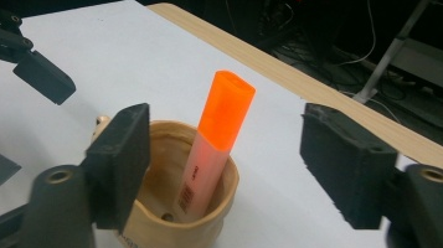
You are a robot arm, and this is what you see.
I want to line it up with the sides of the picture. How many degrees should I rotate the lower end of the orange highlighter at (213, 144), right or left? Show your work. Ends: lower (187, 219); upper (238, 74)
Result: Turn it right by 19 degrees
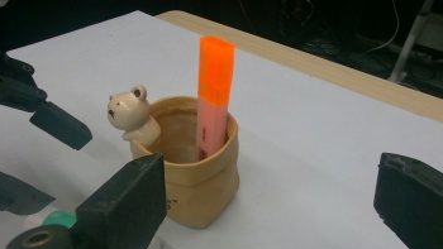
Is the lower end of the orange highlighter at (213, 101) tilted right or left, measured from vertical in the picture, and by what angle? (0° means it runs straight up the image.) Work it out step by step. Ends: lower (208, 160); upper (218, 37)
Result: Left by 4 degrees
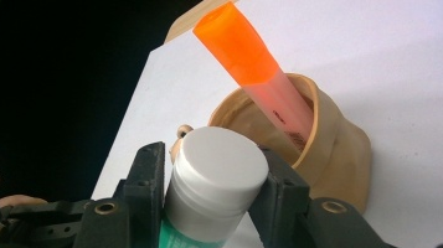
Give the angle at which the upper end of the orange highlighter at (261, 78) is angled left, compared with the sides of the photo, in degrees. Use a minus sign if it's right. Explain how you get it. Ends: upper (209, 12); lower (312, 144)
Result: 38
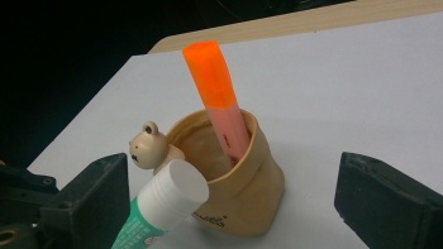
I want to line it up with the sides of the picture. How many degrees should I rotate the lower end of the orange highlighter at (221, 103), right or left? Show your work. Ends: lower (241, 162); upper (199, 41)
Result: Turn it left by 19 degrees
